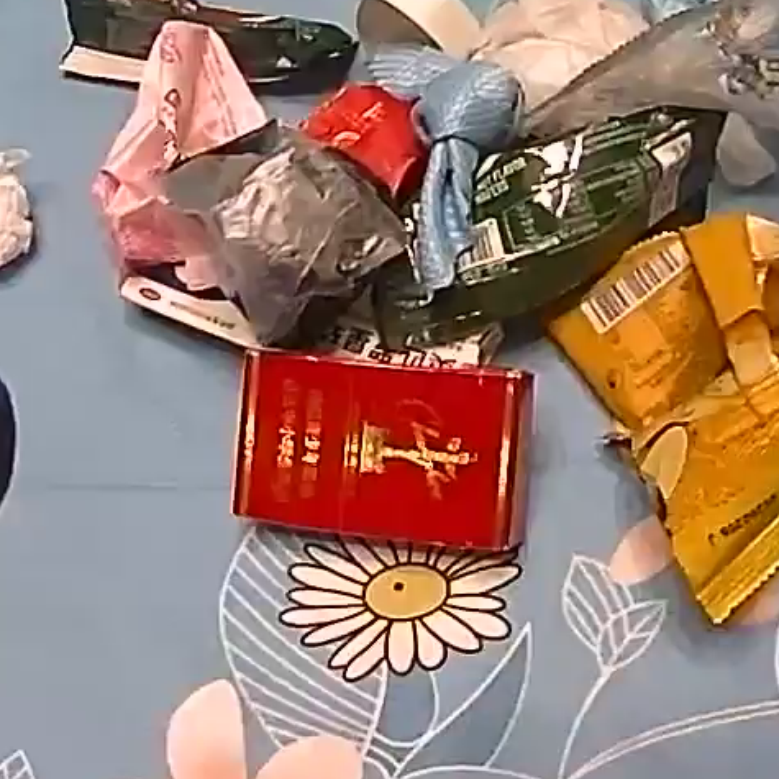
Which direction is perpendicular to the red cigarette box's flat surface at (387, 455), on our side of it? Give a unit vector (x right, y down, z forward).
(-0.22, 0.05, -0.97)
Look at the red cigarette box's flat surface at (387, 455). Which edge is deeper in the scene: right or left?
the left edge
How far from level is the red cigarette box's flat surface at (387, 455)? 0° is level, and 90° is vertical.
30 degrees
